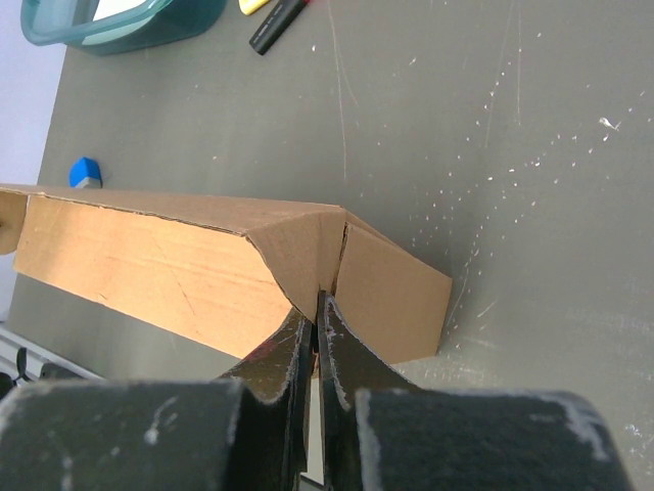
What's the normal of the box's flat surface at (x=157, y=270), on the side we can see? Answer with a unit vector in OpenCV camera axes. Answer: (-0.50, -0.14, -0.86)
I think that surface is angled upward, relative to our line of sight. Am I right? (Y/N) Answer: Y
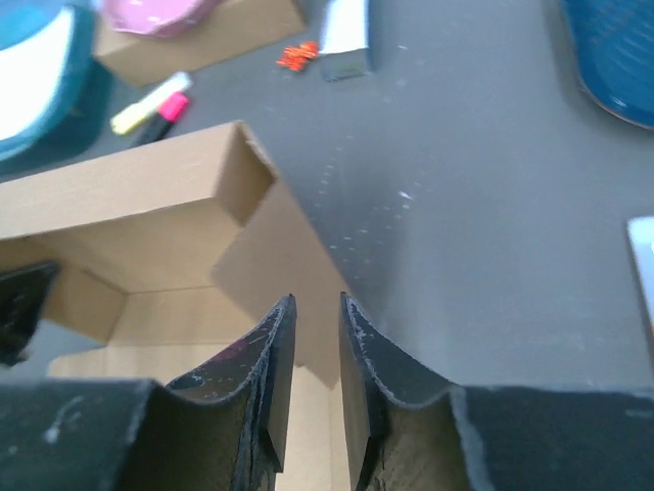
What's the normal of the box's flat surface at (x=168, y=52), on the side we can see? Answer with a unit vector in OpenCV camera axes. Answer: (0.01, 0.94, -0.35)
